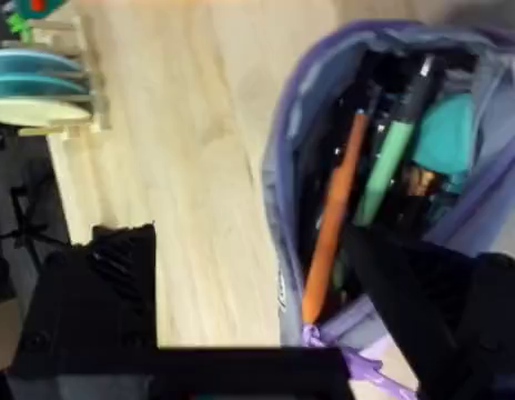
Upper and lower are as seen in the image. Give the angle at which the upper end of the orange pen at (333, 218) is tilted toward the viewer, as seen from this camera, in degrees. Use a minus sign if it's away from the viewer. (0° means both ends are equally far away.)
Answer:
-3
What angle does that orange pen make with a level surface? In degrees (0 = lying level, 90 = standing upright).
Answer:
21 degrees.
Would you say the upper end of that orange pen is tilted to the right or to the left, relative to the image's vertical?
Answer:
To the right.
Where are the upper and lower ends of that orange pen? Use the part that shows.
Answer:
(362, 109) and (306, 323)
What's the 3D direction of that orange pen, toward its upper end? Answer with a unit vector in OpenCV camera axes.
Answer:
(0.24, -0.97, 0.05)
